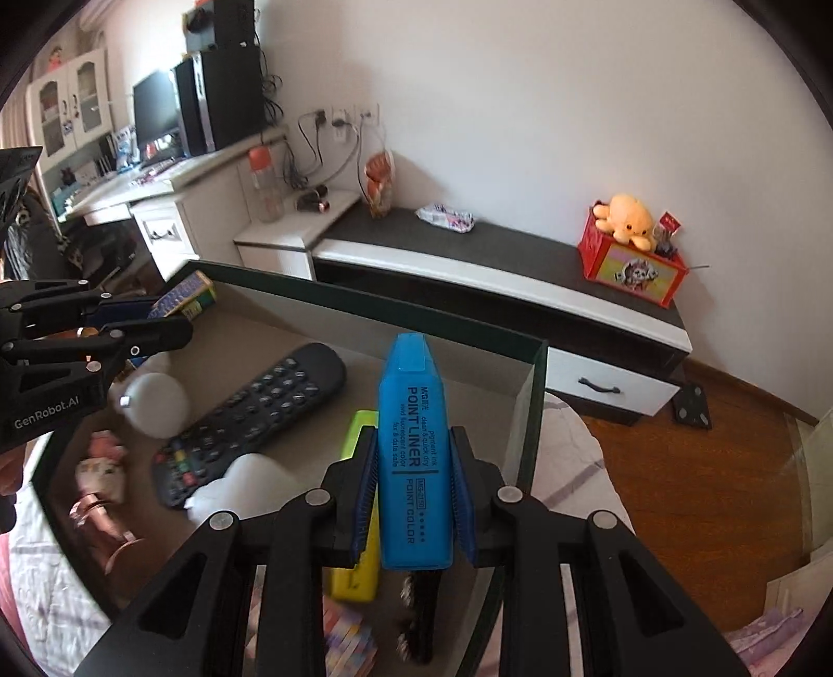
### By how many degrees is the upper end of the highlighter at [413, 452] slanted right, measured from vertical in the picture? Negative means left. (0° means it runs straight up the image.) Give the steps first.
Ends: upper [408, 333]; lower [418, 570]
Result: -3

